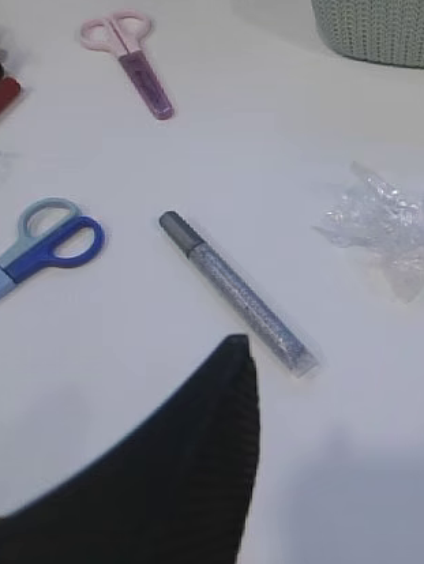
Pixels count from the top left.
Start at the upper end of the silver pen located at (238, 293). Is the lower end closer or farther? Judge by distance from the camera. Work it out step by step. Ends: lower (310, 371); upper (164, 213)
Axis, upper to lower (right, down, forward): [0.58, 0.65, -0.49]
Result: Closer
